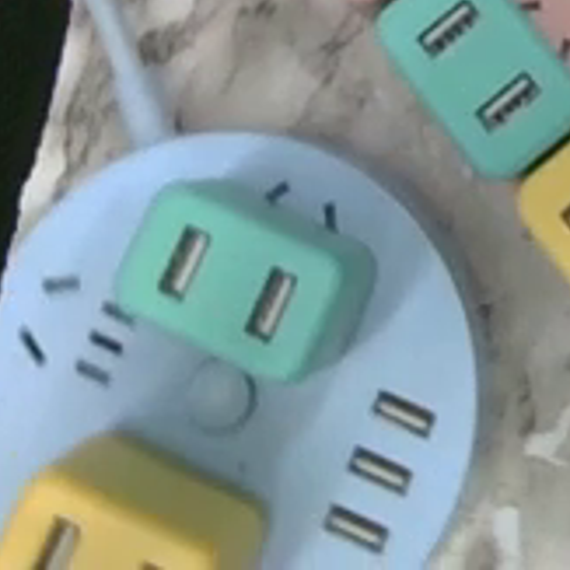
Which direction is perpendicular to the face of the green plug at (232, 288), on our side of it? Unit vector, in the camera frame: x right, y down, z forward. [-0.18, 0.05, -0.98]
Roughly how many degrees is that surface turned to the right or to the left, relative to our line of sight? to the left by 12°
